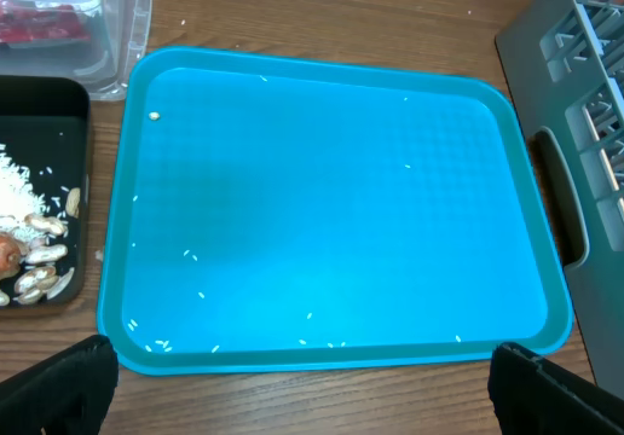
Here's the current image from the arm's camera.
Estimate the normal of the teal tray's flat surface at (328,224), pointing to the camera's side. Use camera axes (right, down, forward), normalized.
x=0.22, y=-0.37, z=-0.90

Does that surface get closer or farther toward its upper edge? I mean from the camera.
farther

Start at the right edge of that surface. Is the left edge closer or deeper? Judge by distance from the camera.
closer

